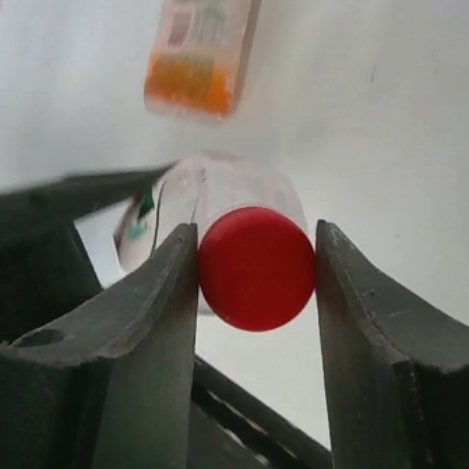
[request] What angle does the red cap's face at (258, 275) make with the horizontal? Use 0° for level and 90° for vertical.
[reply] 42°
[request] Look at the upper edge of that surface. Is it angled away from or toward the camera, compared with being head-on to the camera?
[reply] toward the camera
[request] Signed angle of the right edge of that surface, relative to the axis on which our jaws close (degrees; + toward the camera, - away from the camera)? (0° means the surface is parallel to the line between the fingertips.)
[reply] -6
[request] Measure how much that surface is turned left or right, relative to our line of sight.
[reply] right by 5°
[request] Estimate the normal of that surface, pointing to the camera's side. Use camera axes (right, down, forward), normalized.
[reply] (0.05, 0.17, -0.98)
